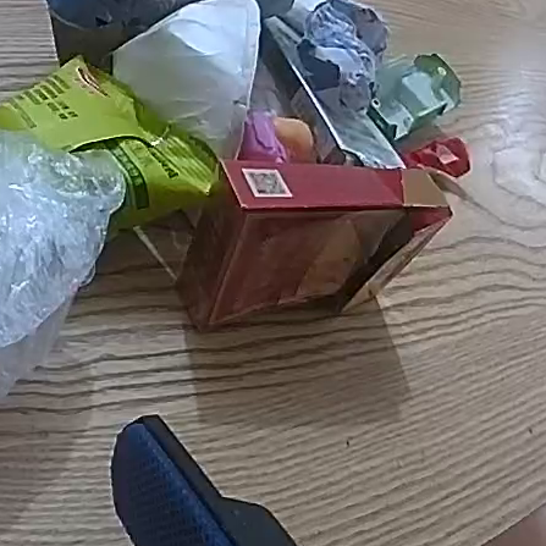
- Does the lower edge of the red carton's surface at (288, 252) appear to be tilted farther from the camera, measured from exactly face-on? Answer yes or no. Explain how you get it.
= Normal (right, down, forward): [0.38, 0.77, -0.51]
Result: Yes
